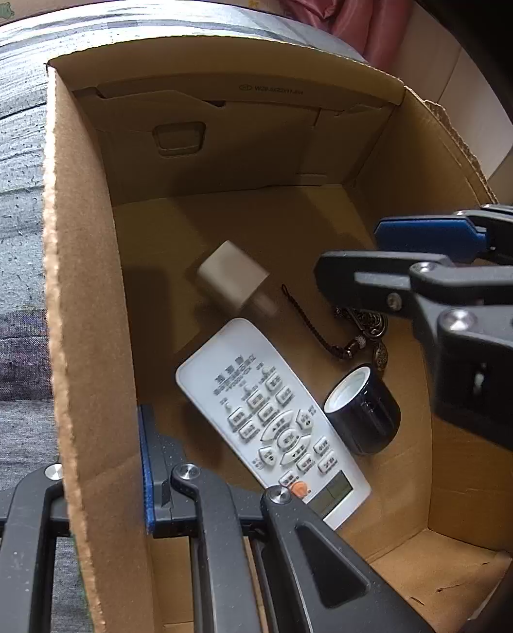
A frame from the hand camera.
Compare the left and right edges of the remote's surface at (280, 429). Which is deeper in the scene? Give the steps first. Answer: Normal (right, down, forward): [0.34, -0.24, -0.91]
Result: Right.
